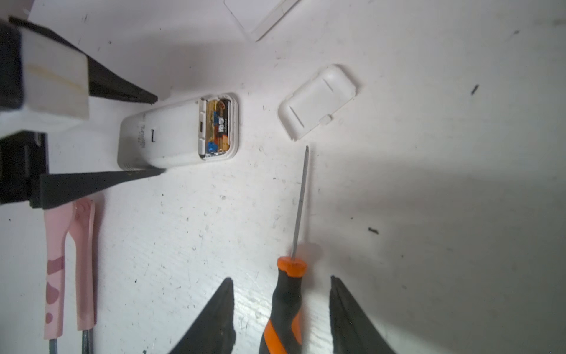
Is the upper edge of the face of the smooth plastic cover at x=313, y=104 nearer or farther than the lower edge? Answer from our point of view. farther
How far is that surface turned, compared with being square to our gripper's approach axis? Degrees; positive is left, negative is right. 24
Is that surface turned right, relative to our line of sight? no
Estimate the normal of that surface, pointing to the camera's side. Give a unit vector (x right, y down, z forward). [-0.34, -0.11, -0.94]
